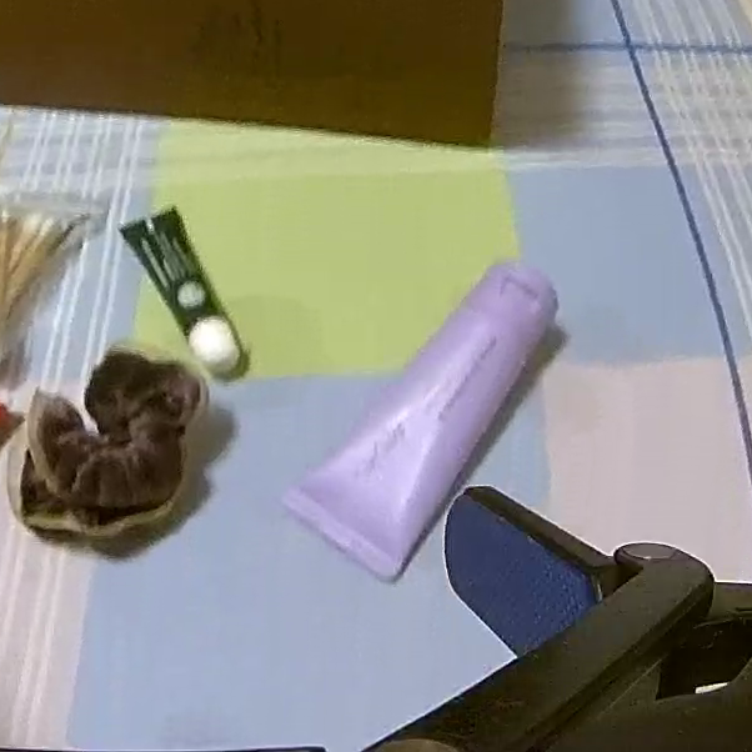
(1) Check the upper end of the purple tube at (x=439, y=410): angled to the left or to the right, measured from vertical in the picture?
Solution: right
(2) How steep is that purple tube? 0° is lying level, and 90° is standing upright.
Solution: 12°
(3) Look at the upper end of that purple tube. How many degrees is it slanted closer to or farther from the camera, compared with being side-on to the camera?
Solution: farther by 15°
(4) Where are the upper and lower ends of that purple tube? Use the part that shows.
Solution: (x=533, y=268) and (x=339, y=549)
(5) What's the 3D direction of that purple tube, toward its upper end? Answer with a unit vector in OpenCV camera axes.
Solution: x=0.57, y=-0.78, z=0.25
